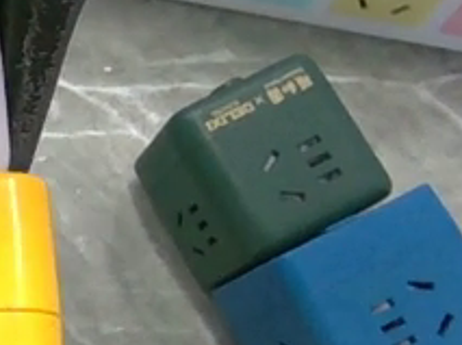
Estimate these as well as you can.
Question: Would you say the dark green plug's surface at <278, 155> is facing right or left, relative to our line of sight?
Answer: right

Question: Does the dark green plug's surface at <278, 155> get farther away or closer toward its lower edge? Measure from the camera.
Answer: closer

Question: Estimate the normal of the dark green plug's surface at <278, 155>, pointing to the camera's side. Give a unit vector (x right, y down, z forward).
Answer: x=0.33, y=-0.32, z=-0.89

